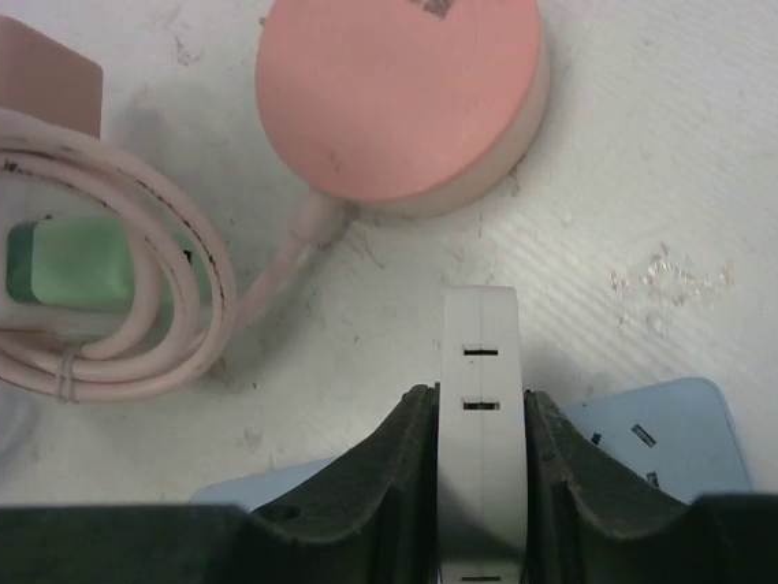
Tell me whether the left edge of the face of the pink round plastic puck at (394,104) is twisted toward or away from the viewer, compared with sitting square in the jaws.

Away from the viewer

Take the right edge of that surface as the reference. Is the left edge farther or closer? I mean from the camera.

Farther

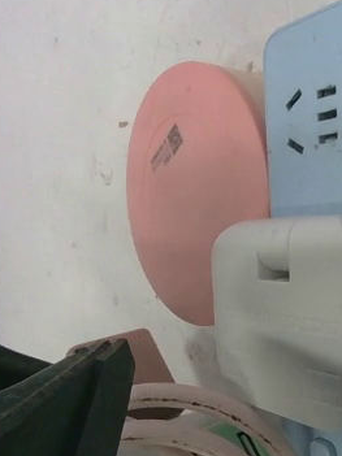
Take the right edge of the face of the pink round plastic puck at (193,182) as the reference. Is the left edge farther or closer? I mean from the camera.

Farther

